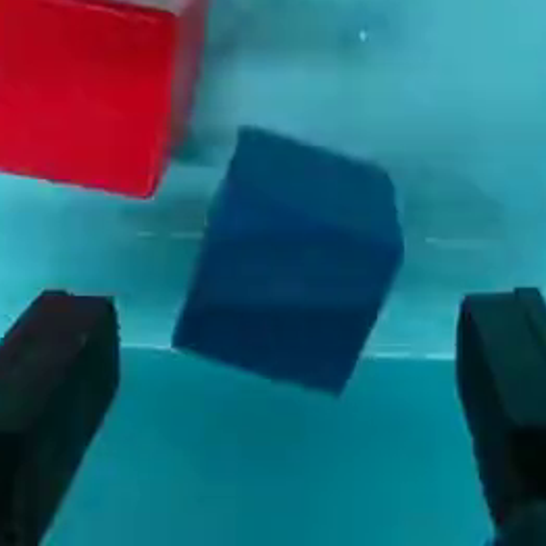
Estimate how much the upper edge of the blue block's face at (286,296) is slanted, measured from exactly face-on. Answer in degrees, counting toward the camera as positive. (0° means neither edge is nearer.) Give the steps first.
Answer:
Normal (right, down, forward): x=-0.05, y=0.49, z=-0.87
Result: 31
